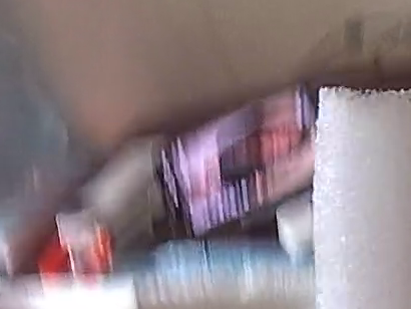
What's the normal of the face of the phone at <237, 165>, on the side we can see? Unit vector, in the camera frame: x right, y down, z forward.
(-0.19, -0.16, -0.97)

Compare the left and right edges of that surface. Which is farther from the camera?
Left

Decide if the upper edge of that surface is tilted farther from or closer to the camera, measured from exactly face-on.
Farther

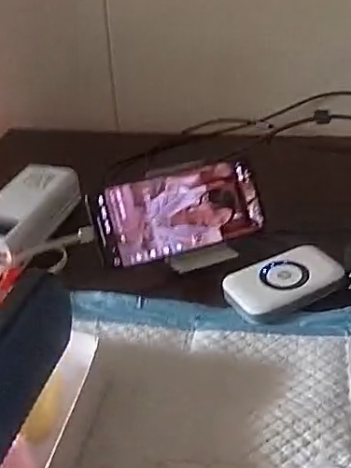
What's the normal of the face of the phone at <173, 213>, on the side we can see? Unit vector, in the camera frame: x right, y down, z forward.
(0.19, -0.06, -0.98)

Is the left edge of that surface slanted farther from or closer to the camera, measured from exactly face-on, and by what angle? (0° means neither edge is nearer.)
11° closer

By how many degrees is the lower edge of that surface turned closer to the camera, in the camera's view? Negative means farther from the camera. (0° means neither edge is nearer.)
6

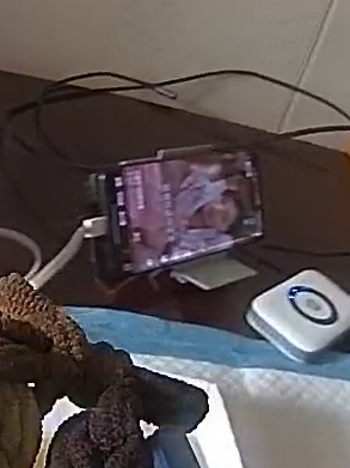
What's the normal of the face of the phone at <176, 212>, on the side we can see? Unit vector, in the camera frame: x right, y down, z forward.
(0.71, 0.04, -0.70)

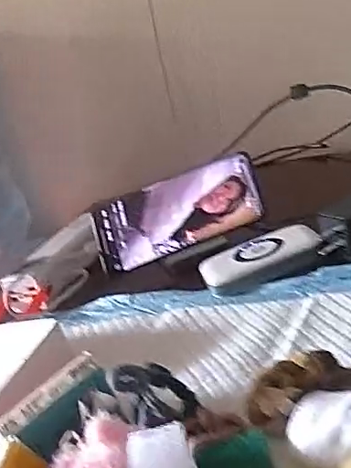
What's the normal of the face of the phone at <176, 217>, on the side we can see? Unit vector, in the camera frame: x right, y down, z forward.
(-0.16, -0.25, -0.95)

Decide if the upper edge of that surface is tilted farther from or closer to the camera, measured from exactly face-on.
Farther

